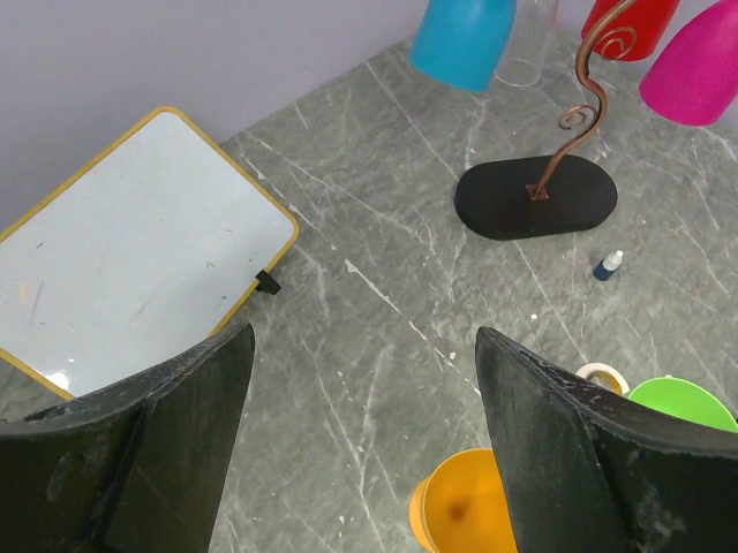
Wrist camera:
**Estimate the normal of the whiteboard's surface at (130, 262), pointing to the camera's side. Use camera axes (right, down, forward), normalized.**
[0.48, -0.15, -0.86]

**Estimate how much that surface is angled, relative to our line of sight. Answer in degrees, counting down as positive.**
-10

